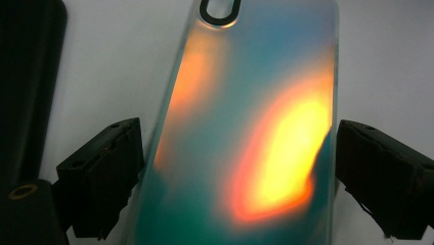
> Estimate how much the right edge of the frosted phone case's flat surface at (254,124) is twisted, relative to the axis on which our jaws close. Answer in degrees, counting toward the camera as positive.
0
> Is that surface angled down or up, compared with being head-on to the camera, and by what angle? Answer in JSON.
{"direction": "up", "degrees": 21}
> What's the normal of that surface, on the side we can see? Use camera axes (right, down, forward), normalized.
[0.00, -0.36, -0.93]
